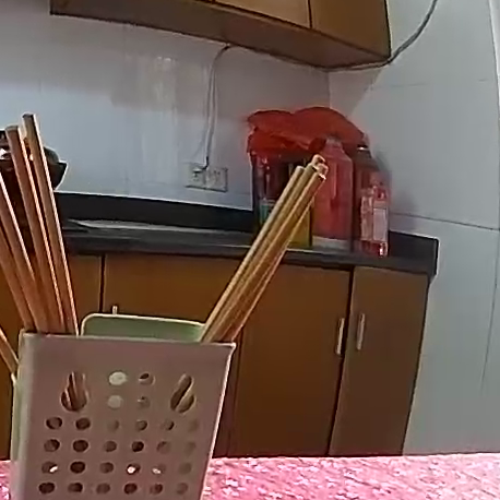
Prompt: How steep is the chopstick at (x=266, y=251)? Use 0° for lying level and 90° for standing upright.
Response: 65 degrees.

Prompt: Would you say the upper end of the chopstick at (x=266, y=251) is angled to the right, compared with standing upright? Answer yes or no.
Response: Yes.

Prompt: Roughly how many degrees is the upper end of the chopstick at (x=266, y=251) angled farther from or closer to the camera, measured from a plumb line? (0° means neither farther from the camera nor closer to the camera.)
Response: 5 degrees farther.

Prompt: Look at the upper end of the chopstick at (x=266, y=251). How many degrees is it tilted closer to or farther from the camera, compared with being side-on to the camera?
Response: 2 degrees farther.

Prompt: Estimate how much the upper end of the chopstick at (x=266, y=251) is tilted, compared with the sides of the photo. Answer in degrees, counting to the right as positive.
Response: 29

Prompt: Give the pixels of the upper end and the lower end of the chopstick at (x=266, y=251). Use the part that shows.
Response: (x=317, y=157) and (x=211, y=344)

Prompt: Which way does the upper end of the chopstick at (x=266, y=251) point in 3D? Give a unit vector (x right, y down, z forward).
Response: [0.52, -0.85, 0.03]

